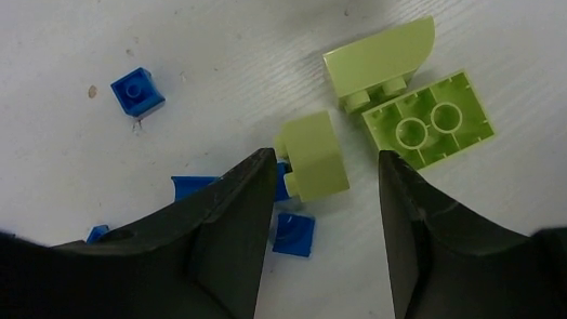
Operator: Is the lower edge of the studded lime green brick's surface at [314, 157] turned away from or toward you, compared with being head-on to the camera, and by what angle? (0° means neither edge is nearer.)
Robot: Toward by 2°
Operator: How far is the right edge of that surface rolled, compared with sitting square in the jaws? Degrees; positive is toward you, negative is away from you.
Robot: 1
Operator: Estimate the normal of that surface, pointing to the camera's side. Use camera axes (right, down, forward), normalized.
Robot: x=-0.17, y=-0.04, z=-0.99
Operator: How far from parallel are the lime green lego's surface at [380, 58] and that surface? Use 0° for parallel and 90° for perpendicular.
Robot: 3°
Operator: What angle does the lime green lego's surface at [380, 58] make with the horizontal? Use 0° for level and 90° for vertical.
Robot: 0°
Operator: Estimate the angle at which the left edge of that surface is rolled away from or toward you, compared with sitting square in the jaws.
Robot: Toward by 2°
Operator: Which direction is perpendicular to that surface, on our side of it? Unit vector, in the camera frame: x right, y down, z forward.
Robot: x=-0.12, y=-0.05, z=-0.99
